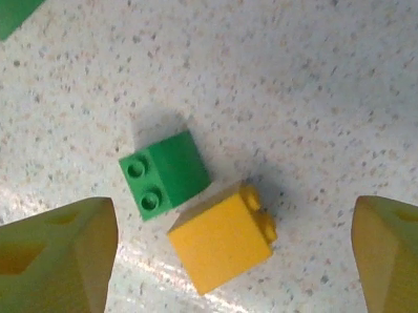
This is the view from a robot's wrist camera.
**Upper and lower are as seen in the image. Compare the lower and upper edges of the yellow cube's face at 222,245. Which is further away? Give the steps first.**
Normal (right, down, forward): [-0.12, 0.12, -0.99]
Result: lower

